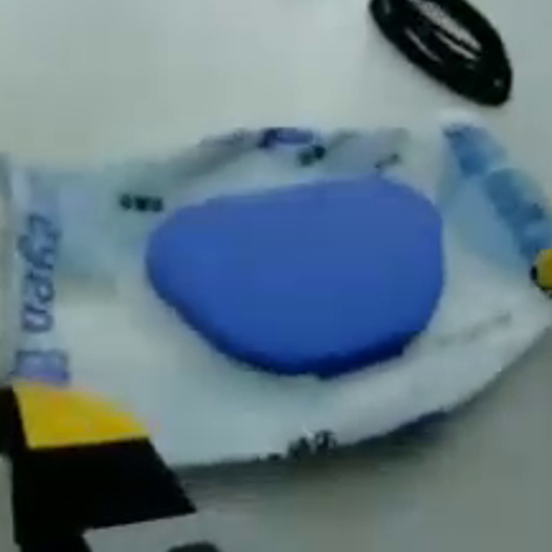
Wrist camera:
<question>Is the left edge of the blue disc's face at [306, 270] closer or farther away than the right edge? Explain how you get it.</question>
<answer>Normal (right, down, forward): (0.26, -0.54, -0.80)
Result: closer</answer>
